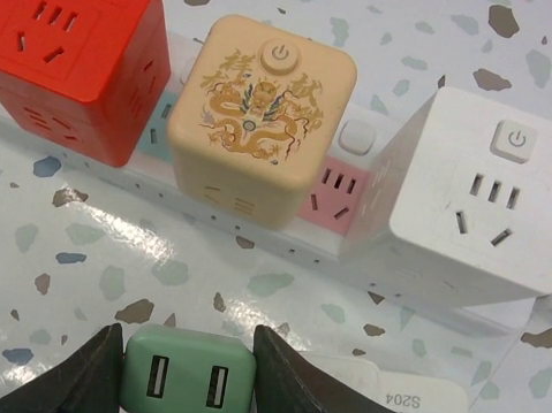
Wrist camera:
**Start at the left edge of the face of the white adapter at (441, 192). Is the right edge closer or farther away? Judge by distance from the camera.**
farther away

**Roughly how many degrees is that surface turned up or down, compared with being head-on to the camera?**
19° up

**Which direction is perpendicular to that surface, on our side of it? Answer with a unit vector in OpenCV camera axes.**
x=0.13, y=-0.29, z=-0.95

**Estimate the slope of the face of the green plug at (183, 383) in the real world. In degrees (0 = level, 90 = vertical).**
8°

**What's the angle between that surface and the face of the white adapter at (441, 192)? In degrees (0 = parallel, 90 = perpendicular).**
7°

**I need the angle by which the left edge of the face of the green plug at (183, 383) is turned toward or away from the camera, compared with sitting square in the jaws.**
2° away from the camera

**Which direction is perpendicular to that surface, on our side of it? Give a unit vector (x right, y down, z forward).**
x=0.15, y=-0.18, z=-0.97

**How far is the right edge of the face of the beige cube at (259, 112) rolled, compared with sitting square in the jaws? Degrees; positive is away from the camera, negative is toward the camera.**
-3

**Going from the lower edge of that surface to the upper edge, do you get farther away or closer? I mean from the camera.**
farther away

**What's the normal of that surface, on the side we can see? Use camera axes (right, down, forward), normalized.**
x=0.12, y=-0.29, z=-0.95

